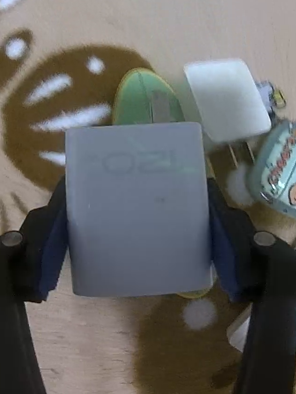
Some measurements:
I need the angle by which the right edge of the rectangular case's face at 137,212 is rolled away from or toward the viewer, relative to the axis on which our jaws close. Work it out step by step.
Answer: Normal (right, down, forward): (0.02, 0.03, -1.00)
Line between the fingertips: (1.00, 0.00, 0.04)
Result: 1 deg toward
